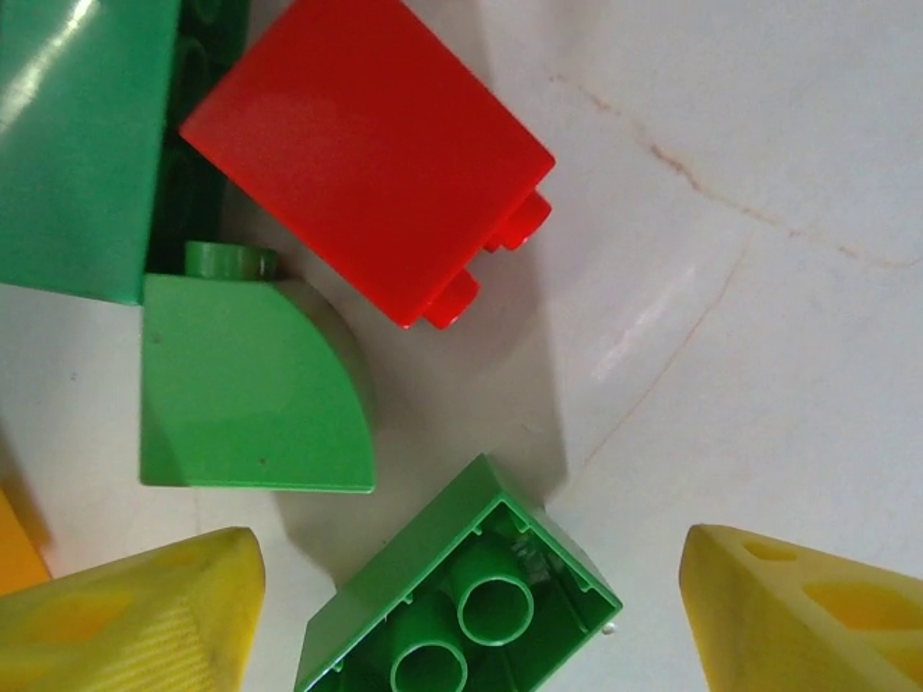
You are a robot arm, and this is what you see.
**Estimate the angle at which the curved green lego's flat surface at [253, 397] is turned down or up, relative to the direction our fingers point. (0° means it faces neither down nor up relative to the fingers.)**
up by 17°

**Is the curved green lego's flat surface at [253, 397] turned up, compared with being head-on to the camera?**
no

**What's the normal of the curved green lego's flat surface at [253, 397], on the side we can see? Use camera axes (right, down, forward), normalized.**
[0.15, 0.14, -0.98]

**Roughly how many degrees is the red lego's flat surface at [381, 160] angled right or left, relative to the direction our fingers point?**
right by 8°

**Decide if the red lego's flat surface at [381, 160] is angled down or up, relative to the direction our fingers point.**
up

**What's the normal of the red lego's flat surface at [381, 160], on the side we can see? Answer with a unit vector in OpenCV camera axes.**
[0.12, 0.15, -0.98]

